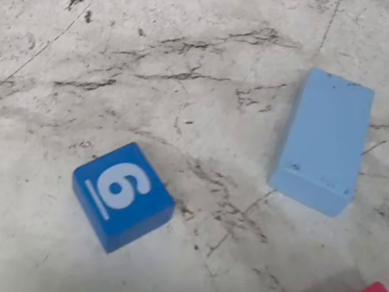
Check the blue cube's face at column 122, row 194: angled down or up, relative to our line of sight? Up.
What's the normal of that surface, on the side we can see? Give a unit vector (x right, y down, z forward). x=0.20, y=-0.56, z=-0.80
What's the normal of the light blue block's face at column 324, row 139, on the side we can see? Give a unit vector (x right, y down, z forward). x=0.19, y=-0.57, z=-0.80
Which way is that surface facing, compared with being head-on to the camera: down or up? Up.
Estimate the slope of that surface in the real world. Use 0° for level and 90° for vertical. 1 deg.
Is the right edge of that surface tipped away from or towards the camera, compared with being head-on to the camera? Away.
